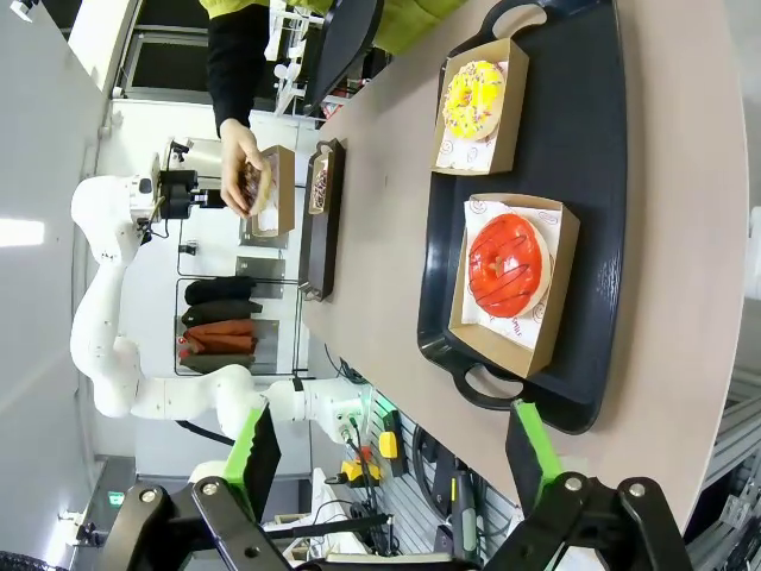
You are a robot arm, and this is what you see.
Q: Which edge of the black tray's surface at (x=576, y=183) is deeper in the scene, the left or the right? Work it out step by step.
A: Normal (right, down, forward): x=-0.91, y=-0.06, z=-0.40
Result: the left edge
